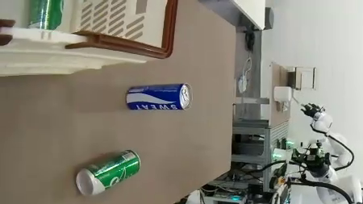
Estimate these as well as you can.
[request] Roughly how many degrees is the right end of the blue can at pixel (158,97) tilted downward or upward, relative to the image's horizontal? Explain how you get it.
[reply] Ends: right (191,96); left (126,99)
Result: 3° up
